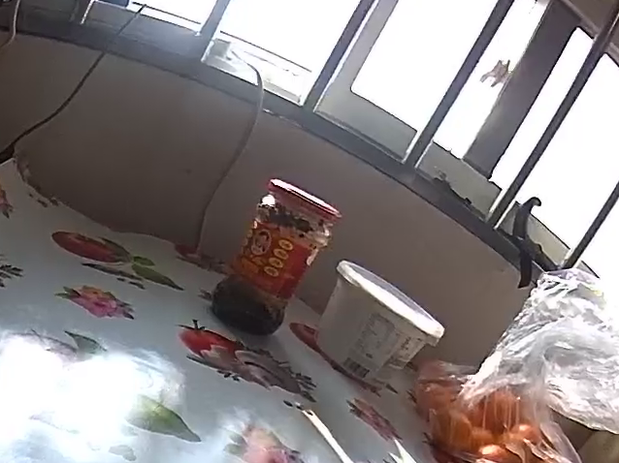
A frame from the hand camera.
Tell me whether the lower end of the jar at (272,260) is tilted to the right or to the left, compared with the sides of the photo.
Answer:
To the left.
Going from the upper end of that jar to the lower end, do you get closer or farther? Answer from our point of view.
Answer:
Farther.
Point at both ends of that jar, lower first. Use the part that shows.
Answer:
(237,329) and (307,192)
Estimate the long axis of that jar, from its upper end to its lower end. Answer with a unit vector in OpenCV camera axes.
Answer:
[-0.46, 0.88, 0.13]
